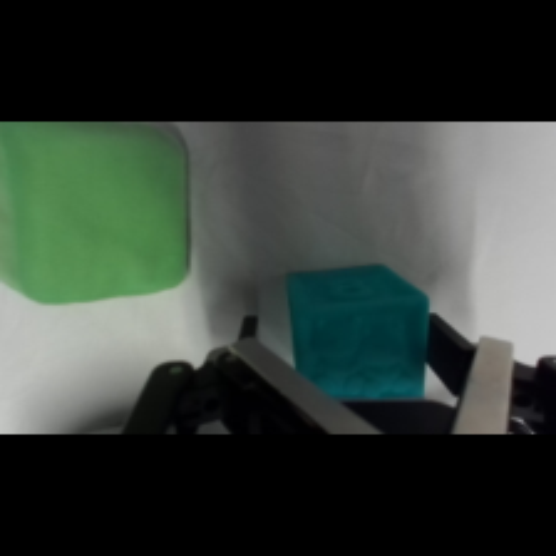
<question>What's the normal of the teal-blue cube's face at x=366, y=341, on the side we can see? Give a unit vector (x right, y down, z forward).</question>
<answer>[0.04, 0.22, -0.98]</answer>
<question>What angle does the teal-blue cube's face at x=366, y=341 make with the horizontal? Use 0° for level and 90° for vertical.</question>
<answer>3 degrees</answer>
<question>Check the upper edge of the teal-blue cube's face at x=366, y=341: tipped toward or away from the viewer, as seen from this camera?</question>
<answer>toward the viewer</answer>
